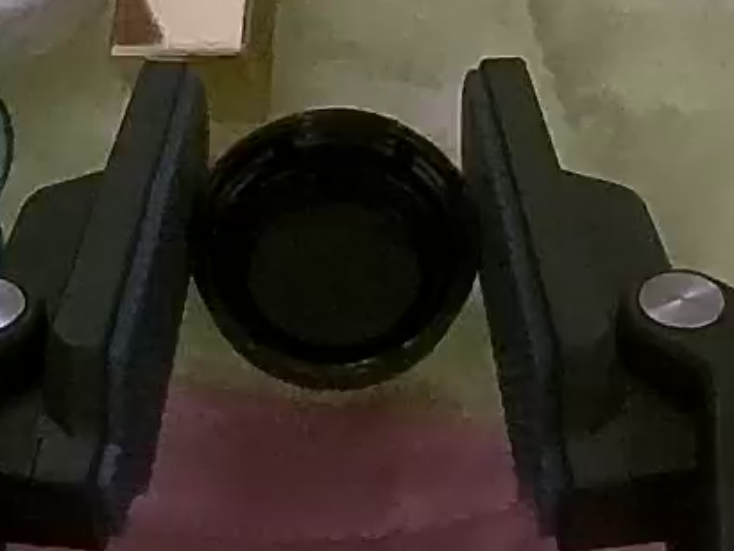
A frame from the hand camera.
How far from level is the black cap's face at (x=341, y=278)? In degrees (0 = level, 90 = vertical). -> 24 degrees
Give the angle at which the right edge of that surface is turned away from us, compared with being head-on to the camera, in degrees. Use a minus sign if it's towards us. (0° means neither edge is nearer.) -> -2
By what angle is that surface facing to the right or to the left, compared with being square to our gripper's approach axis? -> 3 degrees to the left
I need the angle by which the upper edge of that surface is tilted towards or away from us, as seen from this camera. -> 5 degrees towards us
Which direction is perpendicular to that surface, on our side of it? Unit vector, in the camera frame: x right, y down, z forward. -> (-0.02, 0.09, -1.00)
